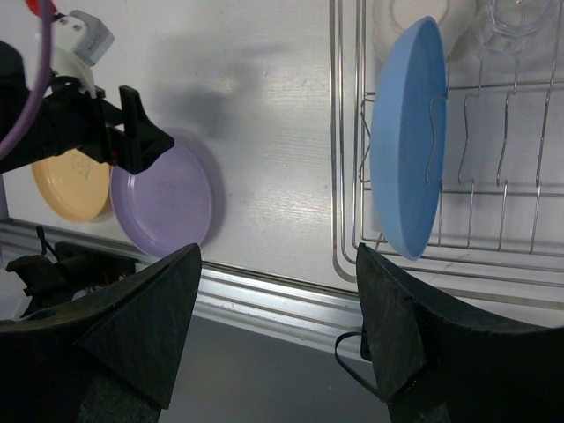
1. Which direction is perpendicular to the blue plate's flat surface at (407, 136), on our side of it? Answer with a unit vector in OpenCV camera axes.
[0.83, 0.08, -0.55]
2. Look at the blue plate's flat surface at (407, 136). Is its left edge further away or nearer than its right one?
nearer
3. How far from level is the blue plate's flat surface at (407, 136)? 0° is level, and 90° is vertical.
80 degrees
